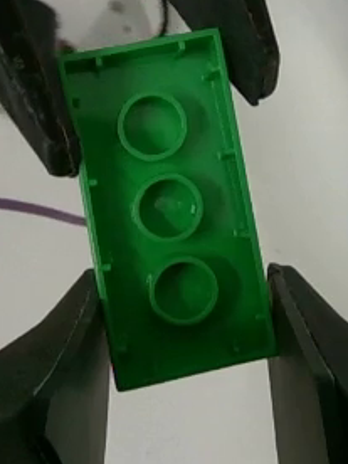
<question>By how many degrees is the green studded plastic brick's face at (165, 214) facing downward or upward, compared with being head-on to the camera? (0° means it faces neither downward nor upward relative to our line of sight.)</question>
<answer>2° down</answer>
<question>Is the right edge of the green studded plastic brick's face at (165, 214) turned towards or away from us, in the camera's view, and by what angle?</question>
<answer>3° away</answer>
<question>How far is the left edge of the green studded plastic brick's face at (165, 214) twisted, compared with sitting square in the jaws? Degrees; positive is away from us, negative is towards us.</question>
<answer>-6</answer>
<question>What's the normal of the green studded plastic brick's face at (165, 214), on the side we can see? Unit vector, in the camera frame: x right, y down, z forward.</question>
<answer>(0.06, 0.06, -1.00)</answer>
